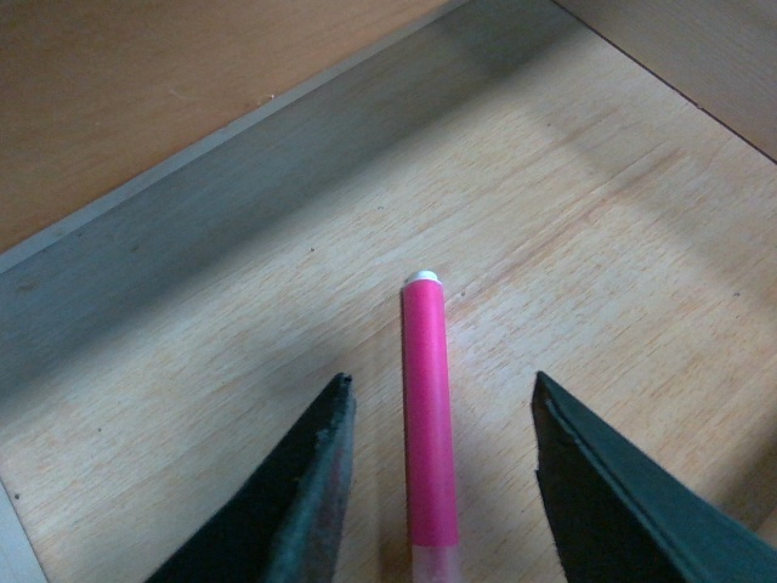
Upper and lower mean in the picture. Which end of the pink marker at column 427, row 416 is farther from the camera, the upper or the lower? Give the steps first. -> Ends: lower column 434, row 582; upper column 421, row 271
Axis, upper to lower (right, down, forward): x=0.01, y=0.92, z=-0.39
Result: Upper
